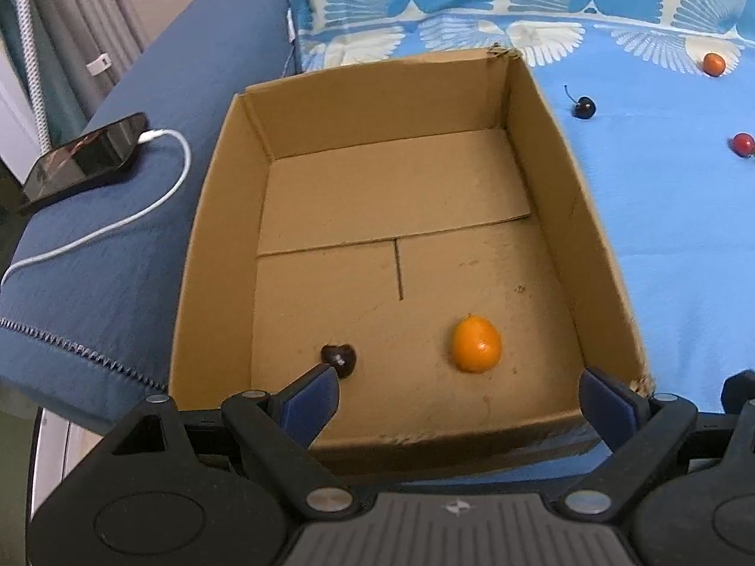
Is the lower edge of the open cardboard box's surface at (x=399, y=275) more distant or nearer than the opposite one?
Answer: nearer
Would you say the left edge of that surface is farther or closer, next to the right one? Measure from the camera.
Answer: farther
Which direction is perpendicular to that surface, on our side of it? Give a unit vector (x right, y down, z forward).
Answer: (-0.19, -0.49, -0.85)
